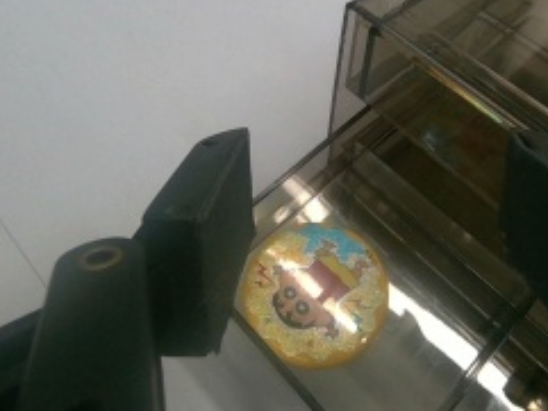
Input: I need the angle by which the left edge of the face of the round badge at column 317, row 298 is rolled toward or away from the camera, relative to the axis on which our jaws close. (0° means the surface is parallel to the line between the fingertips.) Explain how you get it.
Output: Normal (right, down, forward): x=-0.01, y=-0.42, z=-0.91
Line between the fingertips: x=0.99, y=0.01, z=-0.11
Result: 5° toward
